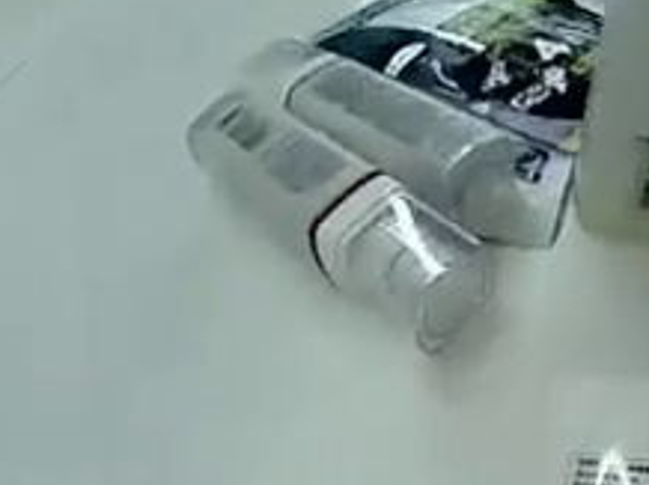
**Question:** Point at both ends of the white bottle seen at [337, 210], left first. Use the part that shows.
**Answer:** [198, 115] and [479, 310]

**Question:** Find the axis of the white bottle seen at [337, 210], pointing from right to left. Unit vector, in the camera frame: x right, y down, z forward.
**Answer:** x=-0.67, y=-0.49, z=0.56

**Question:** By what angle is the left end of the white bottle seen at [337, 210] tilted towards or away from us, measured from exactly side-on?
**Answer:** Away by 38 deg.

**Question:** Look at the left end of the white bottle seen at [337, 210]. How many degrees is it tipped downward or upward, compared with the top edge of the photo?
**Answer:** Up by 35 deg.

